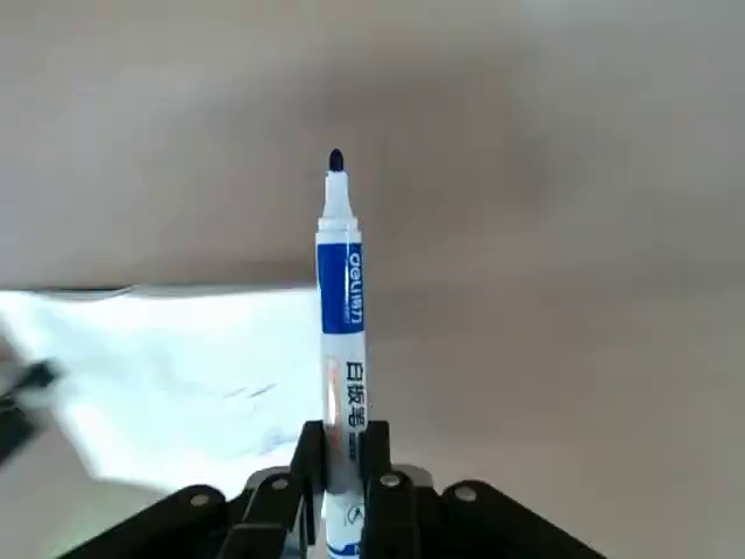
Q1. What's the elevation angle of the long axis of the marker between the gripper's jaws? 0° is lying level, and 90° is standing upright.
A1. 26 degrees

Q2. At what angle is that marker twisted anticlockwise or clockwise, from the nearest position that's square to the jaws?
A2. anticlockwise by 1 degree

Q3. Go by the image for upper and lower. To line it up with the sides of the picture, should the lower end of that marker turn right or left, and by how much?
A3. turn it left by 2 degrees

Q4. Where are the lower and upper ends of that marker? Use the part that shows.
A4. (349, 558) and (335, 149)

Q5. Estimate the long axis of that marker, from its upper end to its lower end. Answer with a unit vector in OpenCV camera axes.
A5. [0.03, 1.00, 0.03]

